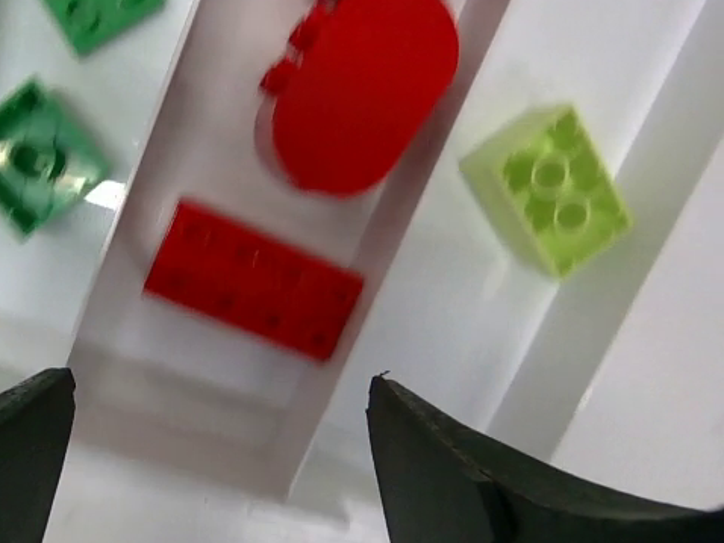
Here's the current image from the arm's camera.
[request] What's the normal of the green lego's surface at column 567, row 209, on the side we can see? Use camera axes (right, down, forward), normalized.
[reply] x=0.24, y=0.20, z=-0.95
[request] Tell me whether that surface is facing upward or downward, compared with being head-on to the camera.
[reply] Downward.
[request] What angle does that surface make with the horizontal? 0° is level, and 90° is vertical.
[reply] 5 deg.
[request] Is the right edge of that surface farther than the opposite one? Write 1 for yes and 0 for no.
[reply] 1
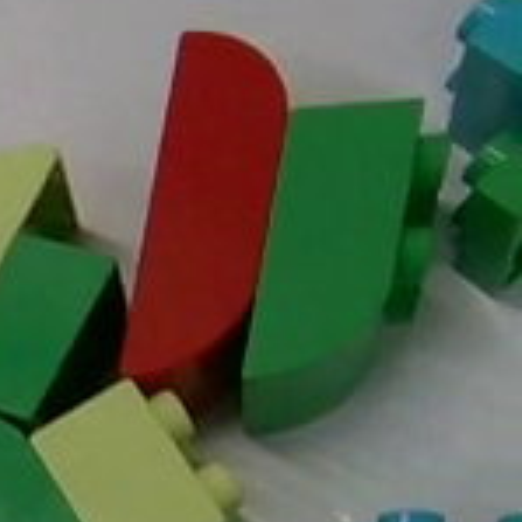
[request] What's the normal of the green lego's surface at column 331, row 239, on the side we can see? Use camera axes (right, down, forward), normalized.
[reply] x=-0.03, y=-0.39, z=-0.92
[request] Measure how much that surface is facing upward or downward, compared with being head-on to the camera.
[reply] Upward by 23 deg.
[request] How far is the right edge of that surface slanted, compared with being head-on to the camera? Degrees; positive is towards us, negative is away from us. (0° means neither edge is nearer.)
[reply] 0
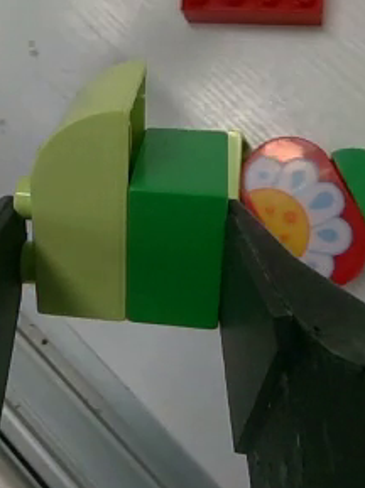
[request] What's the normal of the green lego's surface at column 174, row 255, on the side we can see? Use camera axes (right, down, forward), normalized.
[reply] x=-0.04, y=0.52, z=-0.85
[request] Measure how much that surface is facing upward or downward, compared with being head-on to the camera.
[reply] Downward by 32 deg.
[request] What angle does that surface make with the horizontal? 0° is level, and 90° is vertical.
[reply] 32 deg.
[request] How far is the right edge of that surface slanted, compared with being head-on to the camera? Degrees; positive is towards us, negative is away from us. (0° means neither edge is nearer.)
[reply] 3
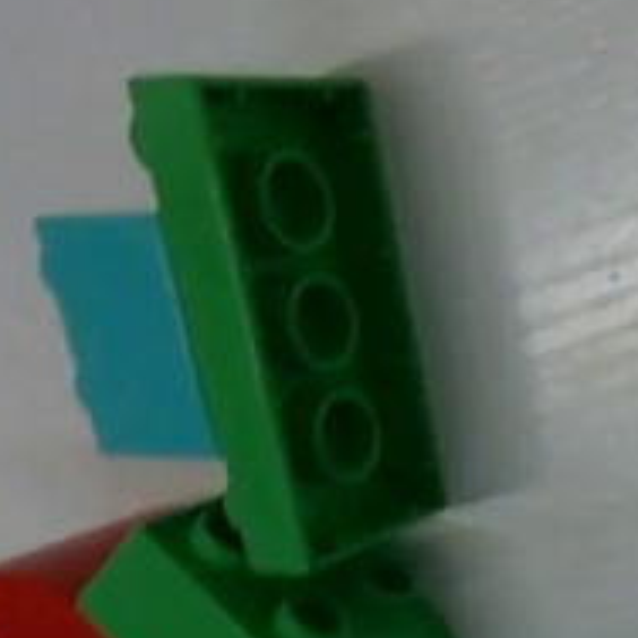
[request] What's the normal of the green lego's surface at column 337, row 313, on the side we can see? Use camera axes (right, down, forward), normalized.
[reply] x=0.70, y=-0.01, z=-0.71
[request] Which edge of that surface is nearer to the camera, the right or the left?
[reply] The left edge.
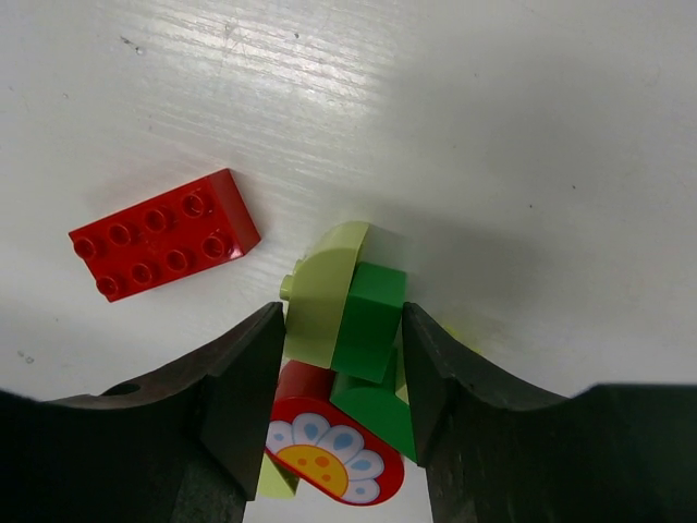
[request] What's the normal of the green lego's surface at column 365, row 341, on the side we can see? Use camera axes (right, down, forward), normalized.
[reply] x=-0.18, y=0.27, z=-0.95
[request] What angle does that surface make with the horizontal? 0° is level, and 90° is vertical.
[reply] 6 deg.
